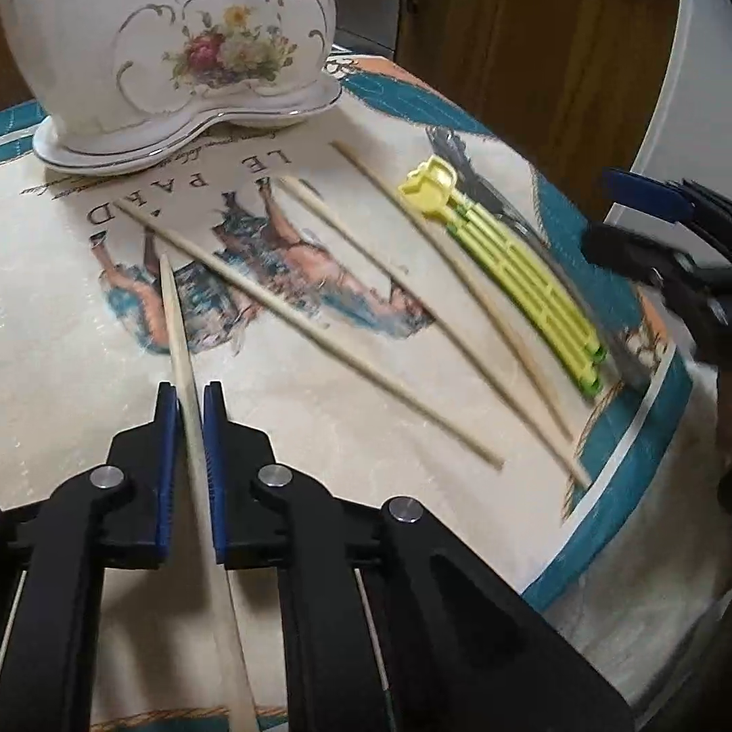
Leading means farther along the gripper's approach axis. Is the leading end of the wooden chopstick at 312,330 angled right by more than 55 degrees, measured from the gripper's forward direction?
No
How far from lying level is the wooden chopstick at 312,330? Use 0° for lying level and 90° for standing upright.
1 degree
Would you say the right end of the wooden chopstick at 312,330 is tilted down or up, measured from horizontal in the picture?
Down
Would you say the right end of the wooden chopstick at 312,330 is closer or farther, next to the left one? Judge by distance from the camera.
Closer
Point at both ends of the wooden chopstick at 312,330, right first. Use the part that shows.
501,466 and 114,200
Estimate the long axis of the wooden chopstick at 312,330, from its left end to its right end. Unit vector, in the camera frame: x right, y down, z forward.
[0.82, 0.56, -0.09]
